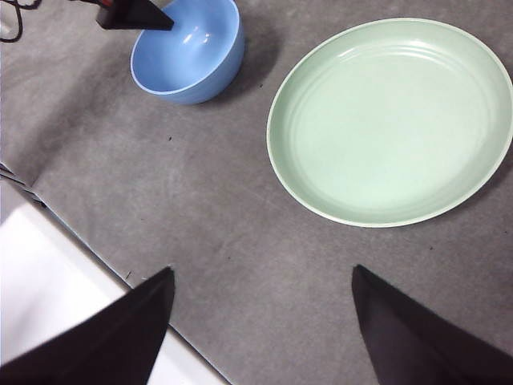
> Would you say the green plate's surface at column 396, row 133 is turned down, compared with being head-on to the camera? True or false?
False
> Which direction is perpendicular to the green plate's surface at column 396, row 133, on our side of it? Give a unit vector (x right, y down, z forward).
[-0.37, -0.34, -0.87]
